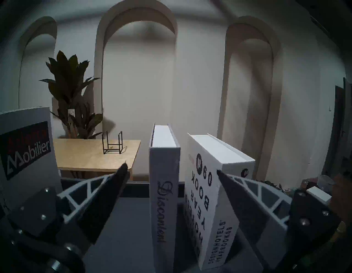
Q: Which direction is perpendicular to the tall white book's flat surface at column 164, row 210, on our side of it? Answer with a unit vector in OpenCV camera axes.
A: [0.12, 0.24, -0.96]
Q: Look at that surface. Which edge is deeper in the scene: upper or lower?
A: the lower edge
